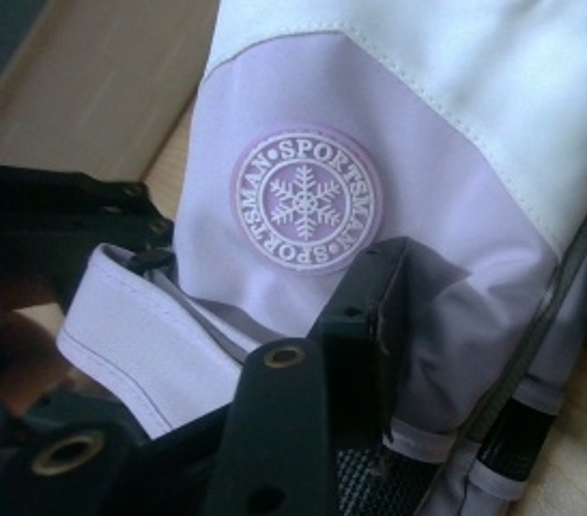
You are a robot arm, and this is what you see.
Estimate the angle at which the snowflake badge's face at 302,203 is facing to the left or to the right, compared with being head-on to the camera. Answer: Left by 16°.
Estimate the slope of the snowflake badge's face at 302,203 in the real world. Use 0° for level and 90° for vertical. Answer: 45°.
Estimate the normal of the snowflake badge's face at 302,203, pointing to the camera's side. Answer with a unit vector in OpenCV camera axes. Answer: x=-0.29, y=0.22, z=-0.93
